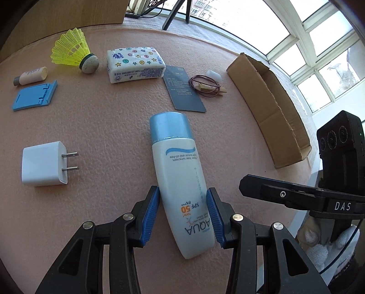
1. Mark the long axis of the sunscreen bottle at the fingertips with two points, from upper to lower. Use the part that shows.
(x=168, y=111) and (x=197, y=257)
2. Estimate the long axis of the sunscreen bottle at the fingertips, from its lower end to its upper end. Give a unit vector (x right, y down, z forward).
[-0.19, -0.95, 0.24]
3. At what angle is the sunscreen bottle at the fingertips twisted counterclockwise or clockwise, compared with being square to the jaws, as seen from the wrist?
13 deg CCW
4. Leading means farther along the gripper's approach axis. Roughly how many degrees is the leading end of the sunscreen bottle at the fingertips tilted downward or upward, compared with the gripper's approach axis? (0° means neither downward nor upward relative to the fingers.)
63 deg up
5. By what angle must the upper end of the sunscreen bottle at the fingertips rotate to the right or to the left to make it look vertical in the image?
Turn it 11 deg right
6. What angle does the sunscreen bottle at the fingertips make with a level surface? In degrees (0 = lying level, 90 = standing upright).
4 deg
